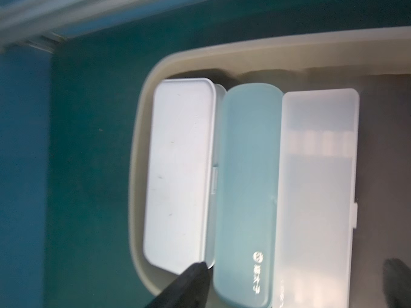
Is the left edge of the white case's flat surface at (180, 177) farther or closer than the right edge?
farther
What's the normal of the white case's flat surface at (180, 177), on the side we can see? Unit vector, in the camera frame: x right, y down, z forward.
[-0.66, -0.05, -0.75]
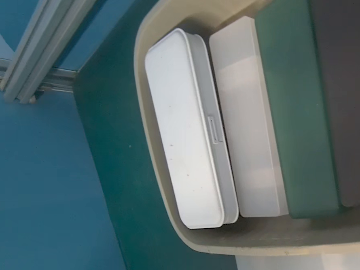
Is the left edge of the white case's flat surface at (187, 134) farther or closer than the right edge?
farther
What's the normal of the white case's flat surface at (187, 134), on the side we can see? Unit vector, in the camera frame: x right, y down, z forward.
[-0.84, 0.00, -0.54]
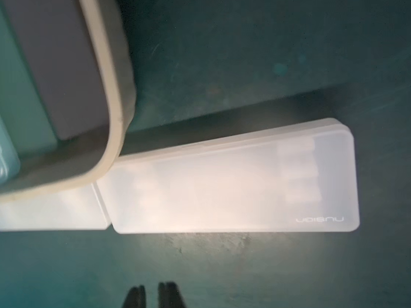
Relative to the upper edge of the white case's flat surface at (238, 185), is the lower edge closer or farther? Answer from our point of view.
farther
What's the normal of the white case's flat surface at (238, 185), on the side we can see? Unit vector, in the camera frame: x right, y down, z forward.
[-0.18, 0.33, -0.93]
